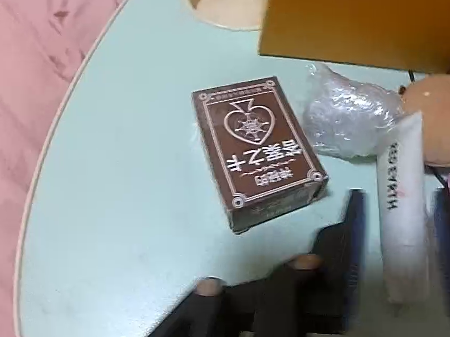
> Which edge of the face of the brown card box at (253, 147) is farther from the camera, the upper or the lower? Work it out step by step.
Normal (right, down, forward): (0.01, -0.50, -0.86)
Result: Upper
